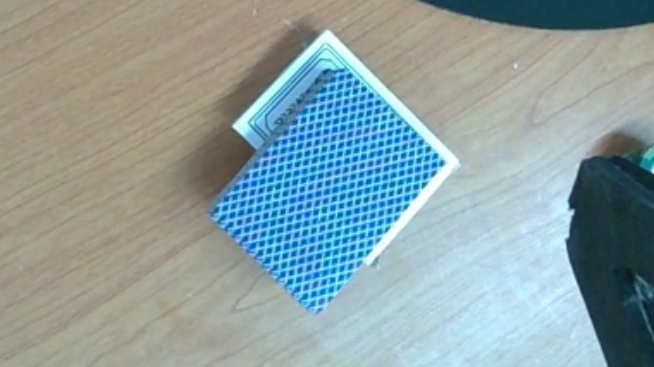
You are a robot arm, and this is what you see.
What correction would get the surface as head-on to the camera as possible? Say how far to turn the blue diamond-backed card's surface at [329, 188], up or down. Turn it 7° up
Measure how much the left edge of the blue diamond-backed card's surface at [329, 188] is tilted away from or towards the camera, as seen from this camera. 9° towards
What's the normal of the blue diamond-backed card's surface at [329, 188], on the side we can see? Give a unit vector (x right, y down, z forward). [0.16, 0.12, -0.98]
